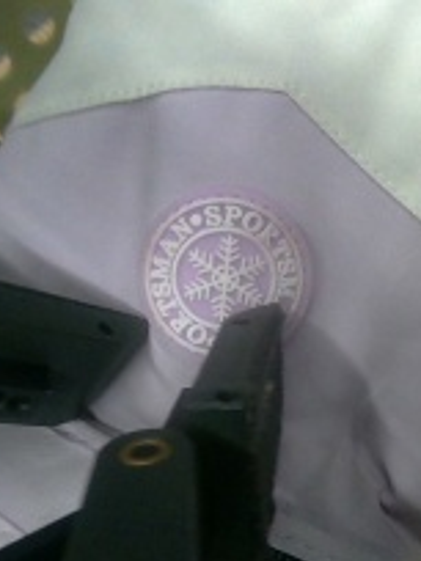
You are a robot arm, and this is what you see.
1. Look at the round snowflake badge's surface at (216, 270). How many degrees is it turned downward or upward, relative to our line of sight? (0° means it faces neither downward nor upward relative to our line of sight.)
1 deg up
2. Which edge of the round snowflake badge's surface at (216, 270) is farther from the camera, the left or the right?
left
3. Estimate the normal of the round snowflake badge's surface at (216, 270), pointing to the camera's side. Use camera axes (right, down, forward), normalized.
(-0.17, 0.00, -0.99)
